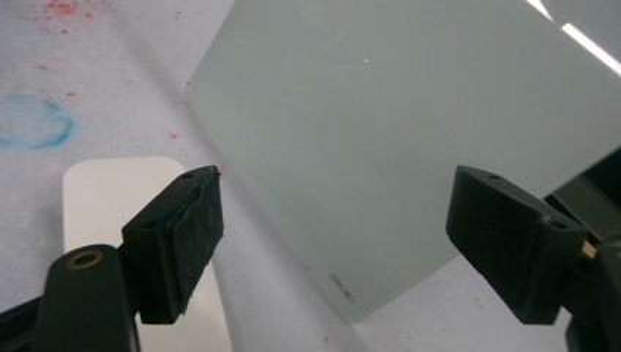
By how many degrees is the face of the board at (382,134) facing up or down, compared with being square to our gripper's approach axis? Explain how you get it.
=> Normal (right, down, forward): x=-0.52, y=0.13, z=-0.85
Fingers: x=-0.01, y=-0.31, z=0.95
Result: Up by 9 deg.
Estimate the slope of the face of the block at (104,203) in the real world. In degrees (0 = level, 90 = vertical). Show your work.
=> Normal (right, down, forward): x=0.34, y=-0.58, z=-0.74
Up: x=0.39, y=-0.57, z=-0.72
Result: 4 deg.
